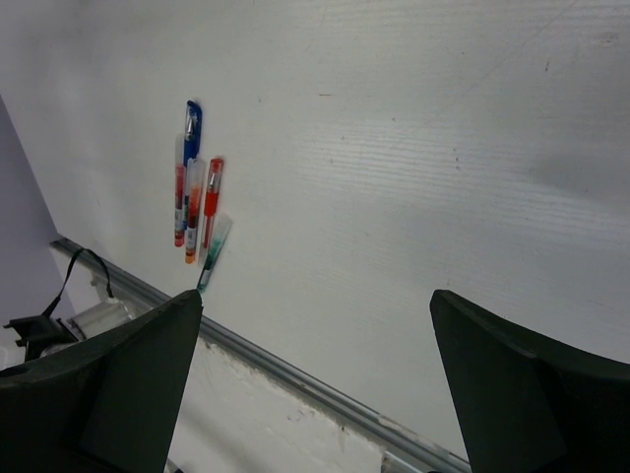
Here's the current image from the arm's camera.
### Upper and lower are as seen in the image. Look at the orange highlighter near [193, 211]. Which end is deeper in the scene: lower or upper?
Lower

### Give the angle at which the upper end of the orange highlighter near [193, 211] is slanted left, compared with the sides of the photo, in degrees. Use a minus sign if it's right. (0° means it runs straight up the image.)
-4

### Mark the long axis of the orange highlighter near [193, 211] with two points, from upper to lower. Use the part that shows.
[197, 159] and [189, 263]

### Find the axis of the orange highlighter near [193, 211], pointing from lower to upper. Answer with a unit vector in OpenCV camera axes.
[0.25, -0.74, -0.63]

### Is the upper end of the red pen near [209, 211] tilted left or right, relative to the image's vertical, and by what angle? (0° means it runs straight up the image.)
8 deg right

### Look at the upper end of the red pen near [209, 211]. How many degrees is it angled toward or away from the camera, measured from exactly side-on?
44 deg toward

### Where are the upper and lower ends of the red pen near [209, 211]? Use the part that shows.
[217, 156] and [201, 265]

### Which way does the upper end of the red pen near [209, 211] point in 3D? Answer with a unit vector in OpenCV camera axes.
[0.29, -0.68, -0.67]

